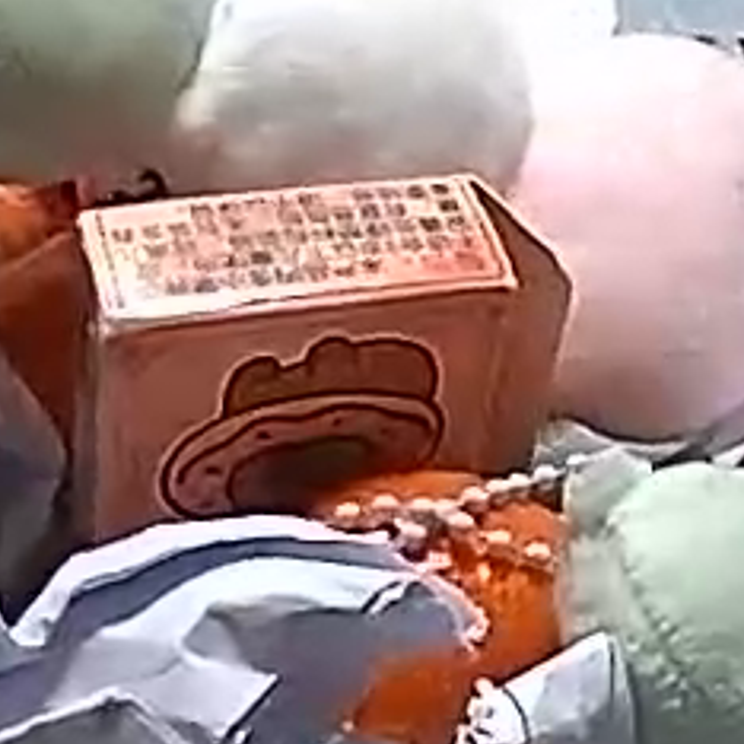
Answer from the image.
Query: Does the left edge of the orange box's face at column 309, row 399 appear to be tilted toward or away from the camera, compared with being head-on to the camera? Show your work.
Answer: Normal (right, down, forward): (0.27, 0.61, -0.74)
Result: toward
